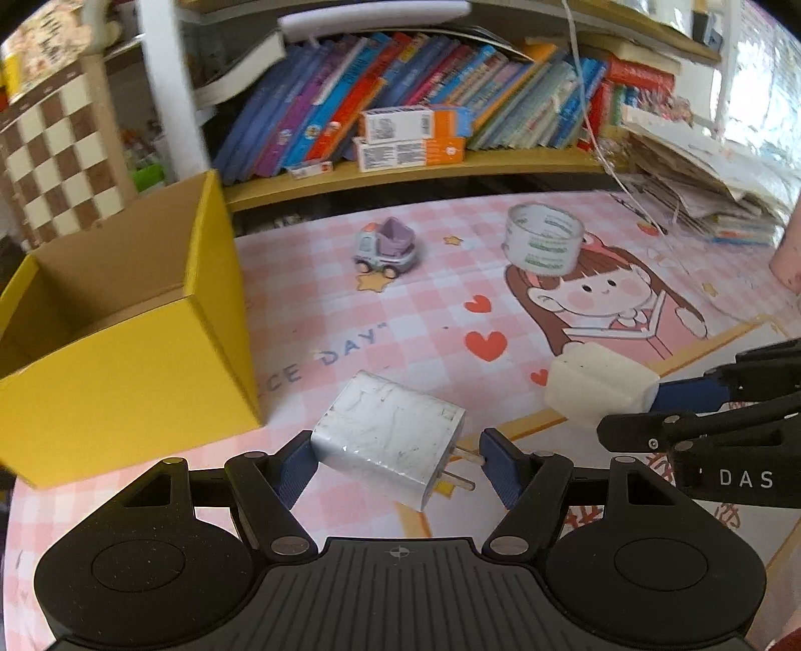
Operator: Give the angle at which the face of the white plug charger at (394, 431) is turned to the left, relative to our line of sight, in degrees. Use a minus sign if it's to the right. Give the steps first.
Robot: Normal (right, down, forward): x=-0.04, y=-0.74, z=-0.67
Result: 4
